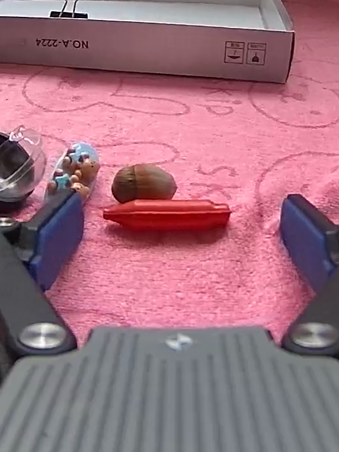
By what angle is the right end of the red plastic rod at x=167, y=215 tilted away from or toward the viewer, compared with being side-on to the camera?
0°
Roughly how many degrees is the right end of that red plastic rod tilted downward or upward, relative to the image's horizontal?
1° upward
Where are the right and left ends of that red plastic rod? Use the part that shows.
x=231, y=213 and x=102, y=216
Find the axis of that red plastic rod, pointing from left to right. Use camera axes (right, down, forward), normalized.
[1.00, -0.02, 0.01]
